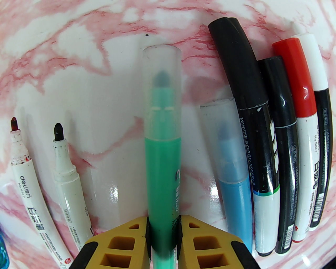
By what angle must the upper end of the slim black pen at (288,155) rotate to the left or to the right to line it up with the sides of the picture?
turn it 3 deg right

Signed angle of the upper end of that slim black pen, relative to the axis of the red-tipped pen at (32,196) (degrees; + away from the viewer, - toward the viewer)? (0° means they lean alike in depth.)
-13

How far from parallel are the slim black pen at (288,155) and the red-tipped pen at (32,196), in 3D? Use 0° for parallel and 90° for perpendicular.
17 deg

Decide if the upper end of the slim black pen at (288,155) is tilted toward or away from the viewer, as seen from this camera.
toward

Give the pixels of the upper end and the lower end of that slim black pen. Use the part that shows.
(268,57) and (280,253)

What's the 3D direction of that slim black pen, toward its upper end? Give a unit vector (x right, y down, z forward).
(-0.35, -0.91, -0.23)

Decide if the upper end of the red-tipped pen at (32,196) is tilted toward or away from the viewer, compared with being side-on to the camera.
toward

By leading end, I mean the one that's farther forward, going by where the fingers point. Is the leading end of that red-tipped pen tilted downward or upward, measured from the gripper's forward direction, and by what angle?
74 deg up

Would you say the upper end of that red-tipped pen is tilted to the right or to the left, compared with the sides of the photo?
left

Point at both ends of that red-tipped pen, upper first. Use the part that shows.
(14,117) and (69,267)

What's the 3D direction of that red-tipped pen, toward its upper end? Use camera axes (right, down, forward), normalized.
(-0.06, -0.98, -0.19)

